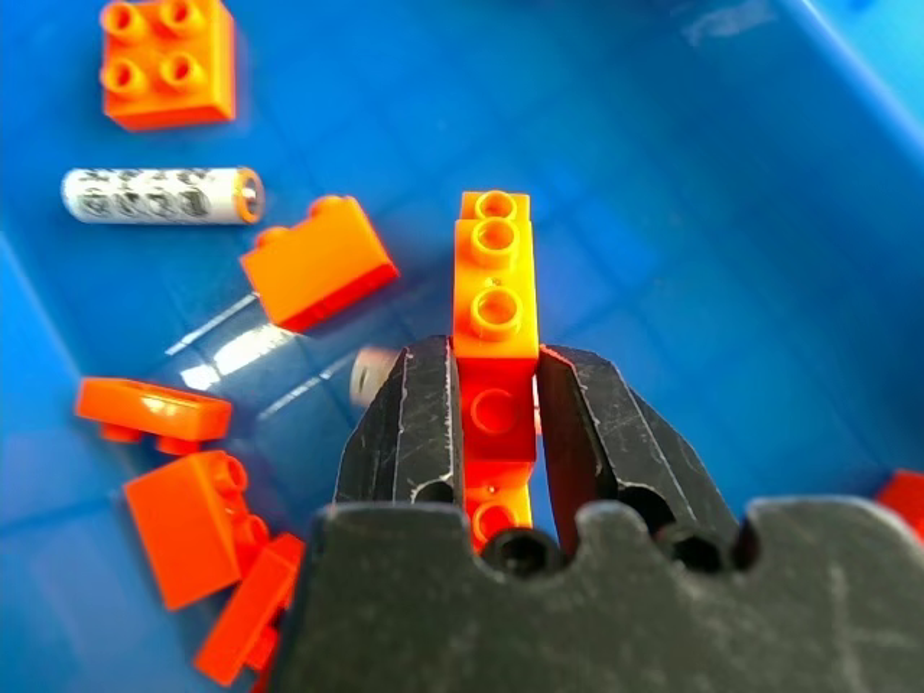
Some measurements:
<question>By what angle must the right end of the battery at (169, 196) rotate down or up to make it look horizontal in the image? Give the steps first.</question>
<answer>Ends: right (263, 195); left (62, 198)
Result: turn it 1 degree down</answer>
